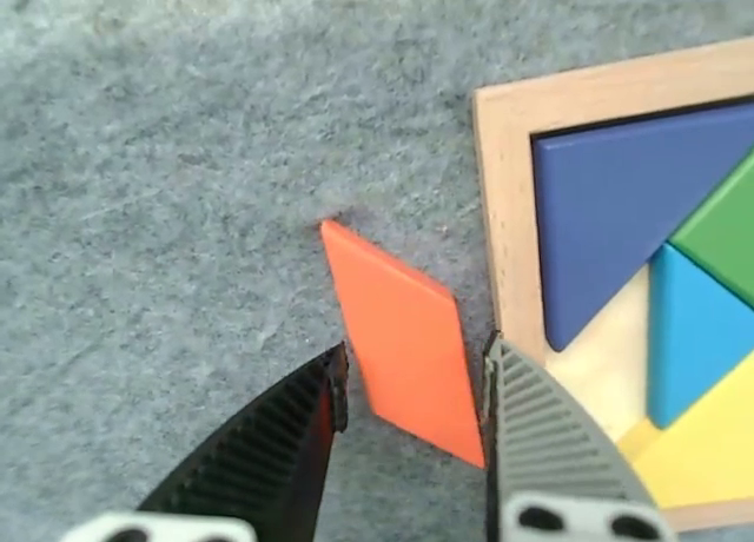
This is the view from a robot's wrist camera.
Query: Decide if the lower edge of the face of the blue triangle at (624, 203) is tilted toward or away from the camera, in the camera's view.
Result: Away
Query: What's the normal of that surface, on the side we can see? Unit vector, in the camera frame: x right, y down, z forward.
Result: x=-0.04, y=0.36, z=-0.93
